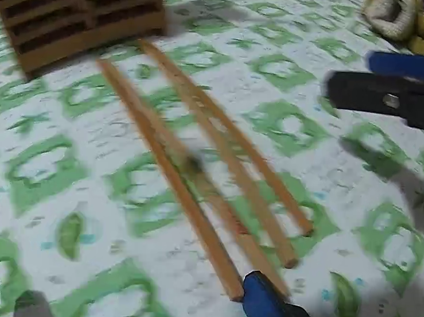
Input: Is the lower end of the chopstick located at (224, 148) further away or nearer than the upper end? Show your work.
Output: Ends: lower (291, 266); upper (143, 38)
Axis, upper to lower (right, down, forward): (0.42, 0.70, -0.57)
Result: nearer
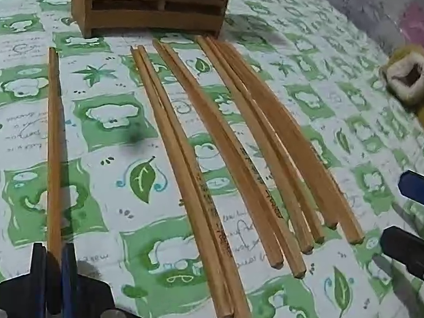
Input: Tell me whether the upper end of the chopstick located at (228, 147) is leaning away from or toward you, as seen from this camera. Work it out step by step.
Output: Ends: upper (157, 38); lower (283, 265)
Axis, lower to upper (right, down, forward): (-0.39, -0.75, 0.53)
Result: away
